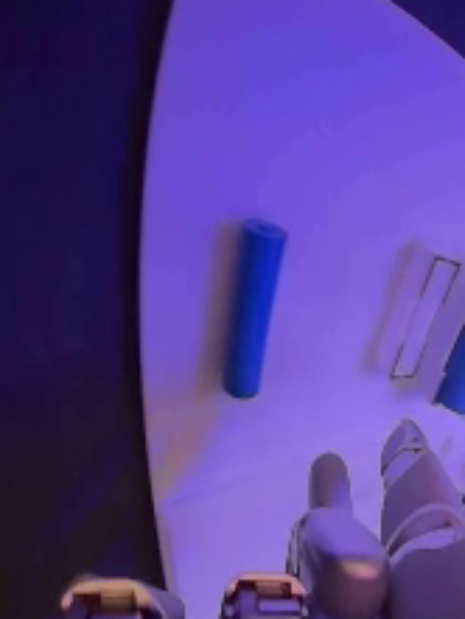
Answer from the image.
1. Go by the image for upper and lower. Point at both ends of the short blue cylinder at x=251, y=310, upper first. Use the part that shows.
x=265, y=221 and x=240, y=397
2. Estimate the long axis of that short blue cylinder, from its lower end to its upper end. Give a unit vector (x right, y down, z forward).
x=0.12, y=-0.91, z=-0.39
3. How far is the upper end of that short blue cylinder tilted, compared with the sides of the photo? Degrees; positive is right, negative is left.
8
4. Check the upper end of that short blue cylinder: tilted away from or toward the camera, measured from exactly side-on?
Toward.
